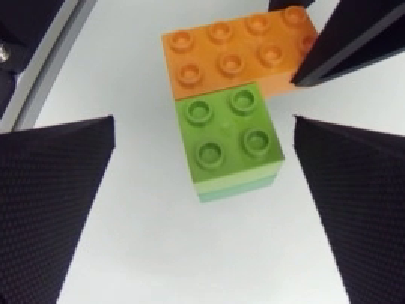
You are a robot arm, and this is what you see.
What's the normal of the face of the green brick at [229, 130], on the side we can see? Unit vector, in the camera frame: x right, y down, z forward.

x=-0.06, y=-0.31, z=-0.95

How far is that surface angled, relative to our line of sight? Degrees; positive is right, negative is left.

0

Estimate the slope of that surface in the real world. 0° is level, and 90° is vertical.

5 degrees

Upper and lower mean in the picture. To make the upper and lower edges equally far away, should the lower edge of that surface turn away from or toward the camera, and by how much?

turn it away from the camera by 22 degrees

